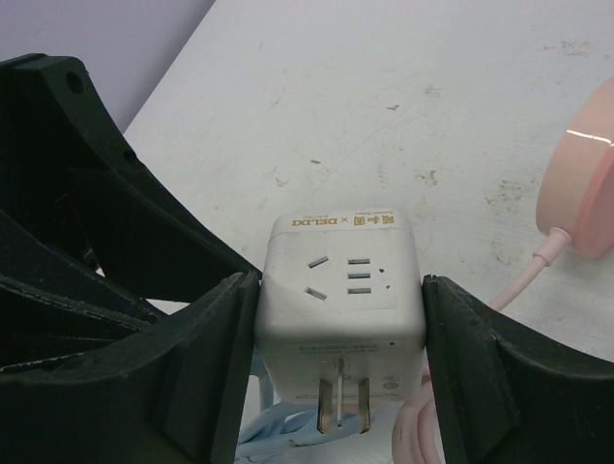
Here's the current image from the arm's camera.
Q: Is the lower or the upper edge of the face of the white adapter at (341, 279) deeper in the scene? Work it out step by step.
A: Normal (right, down, forward): [-0.15, -0.67, -0.73]
Result: upper
